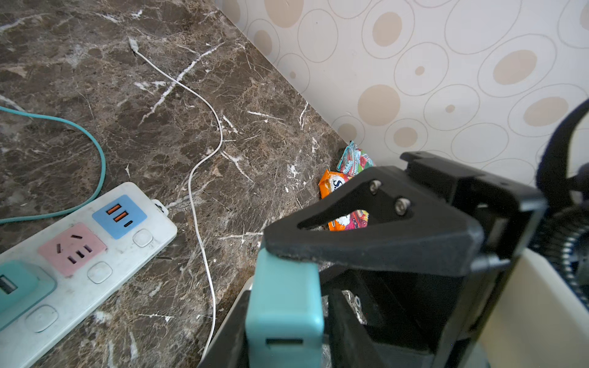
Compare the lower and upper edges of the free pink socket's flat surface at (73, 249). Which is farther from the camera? Upper.
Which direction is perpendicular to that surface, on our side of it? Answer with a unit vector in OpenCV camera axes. (0.53, -0.40, -0.74)
